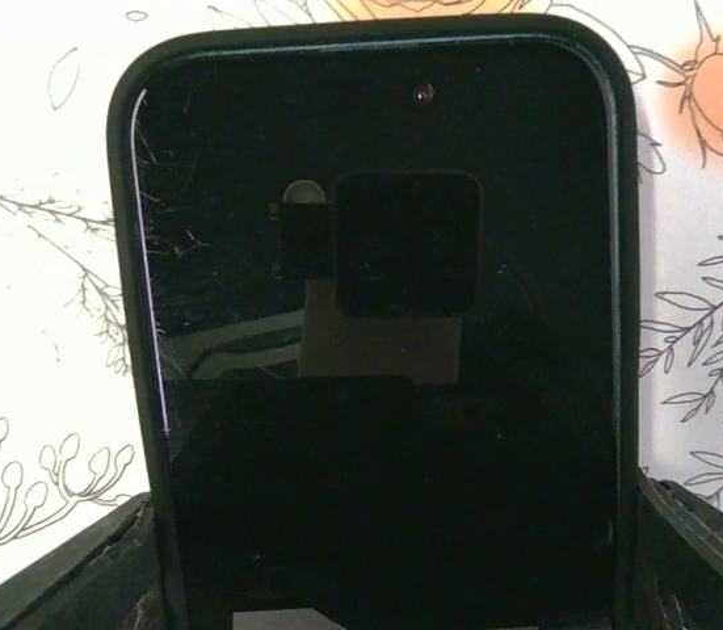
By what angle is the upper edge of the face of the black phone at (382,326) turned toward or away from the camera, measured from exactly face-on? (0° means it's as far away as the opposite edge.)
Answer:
8° toward the camera
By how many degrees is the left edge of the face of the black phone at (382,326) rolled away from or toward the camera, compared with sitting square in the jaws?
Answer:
4° toward the camera
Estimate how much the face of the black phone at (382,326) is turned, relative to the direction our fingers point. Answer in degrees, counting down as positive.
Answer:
-18
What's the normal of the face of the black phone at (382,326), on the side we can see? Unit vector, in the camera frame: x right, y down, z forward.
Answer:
[-0.02, 0.11, -0.99]
